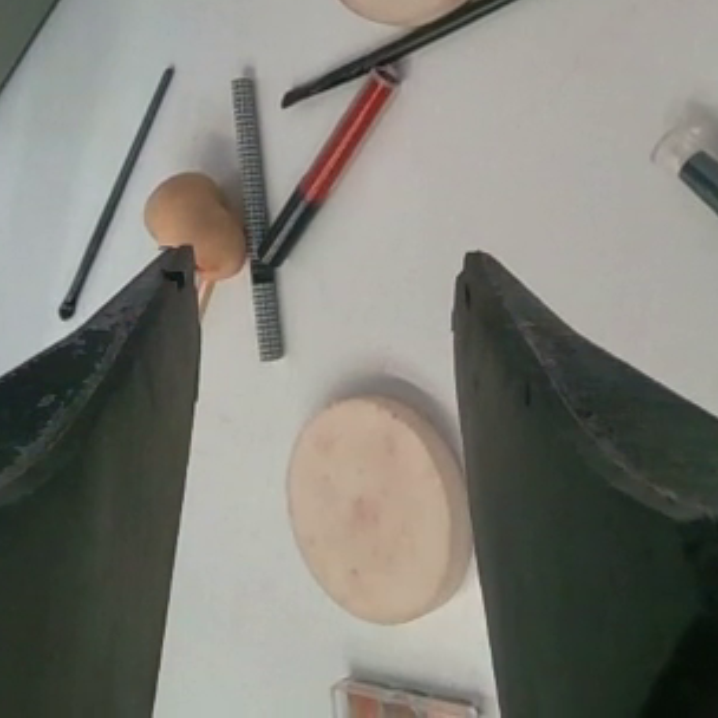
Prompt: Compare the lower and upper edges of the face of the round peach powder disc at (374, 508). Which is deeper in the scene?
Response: Lower

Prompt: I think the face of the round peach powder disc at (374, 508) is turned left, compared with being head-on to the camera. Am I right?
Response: Yes

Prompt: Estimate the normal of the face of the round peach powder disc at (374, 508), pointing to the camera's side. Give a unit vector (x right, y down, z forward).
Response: x=-0.64, y=0.14, z=-0.75

